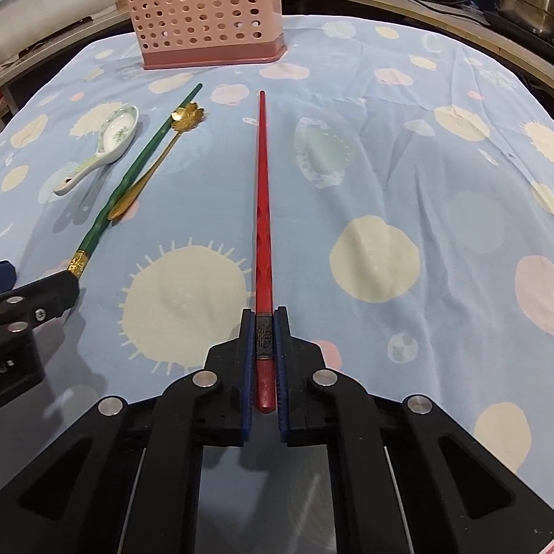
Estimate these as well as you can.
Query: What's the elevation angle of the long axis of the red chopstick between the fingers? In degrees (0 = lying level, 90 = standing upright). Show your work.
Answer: Ends: upper (261, 91); lower (265, 413)
Axis, lower to upper (right, down, forward): [-0.04, -0.84, 0.54]
Up: [-0.05, -0.49, -0.87]
Result: 3 degrees
